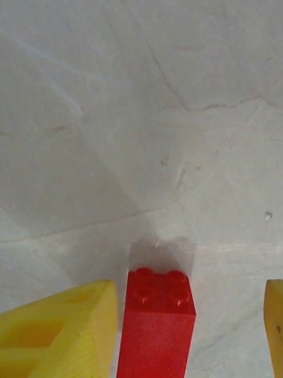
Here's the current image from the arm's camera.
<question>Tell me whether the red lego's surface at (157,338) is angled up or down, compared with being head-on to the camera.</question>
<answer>Down.</answer>
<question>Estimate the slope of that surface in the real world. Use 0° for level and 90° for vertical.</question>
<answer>2 deg.</answer>
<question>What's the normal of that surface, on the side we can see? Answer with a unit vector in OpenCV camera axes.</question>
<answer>x=0.02, y=0.30, z=-0.95</answer>
